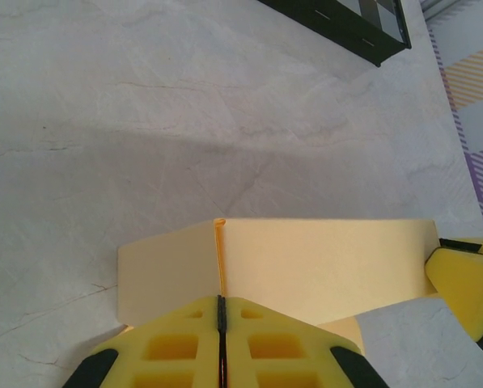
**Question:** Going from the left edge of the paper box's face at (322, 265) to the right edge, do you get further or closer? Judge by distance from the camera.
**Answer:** further

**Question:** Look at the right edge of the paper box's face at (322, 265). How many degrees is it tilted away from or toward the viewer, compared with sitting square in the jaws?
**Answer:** 32 degrees away from the viewer

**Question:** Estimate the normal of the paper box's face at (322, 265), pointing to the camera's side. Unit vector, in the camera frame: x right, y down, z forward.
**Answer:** (0.58, -0.20, -0.79)

